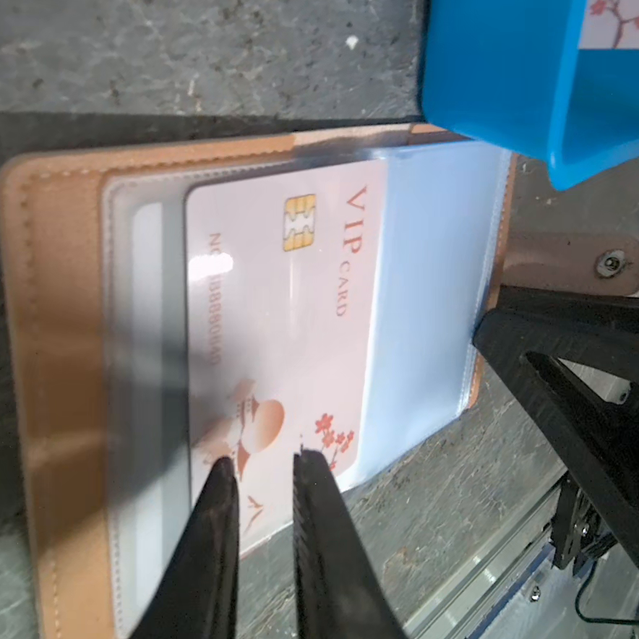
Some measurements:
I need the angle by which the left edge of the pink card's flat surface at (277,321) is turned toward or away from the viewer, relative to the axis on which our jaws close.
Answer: 37° toward the viewer
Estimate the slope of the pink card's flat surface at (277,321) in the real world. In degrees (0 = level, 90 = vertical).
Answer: 1°
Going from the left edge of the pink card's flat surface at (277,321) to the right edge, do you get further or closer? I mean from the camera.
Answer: Further
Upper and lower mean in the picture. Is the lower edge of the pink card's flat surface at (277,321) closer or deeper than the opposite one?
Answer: Deeper
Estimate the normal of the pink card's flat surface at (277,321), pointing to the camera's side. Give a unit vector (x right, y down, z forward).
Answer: [0.67, 0.38, -0.63]
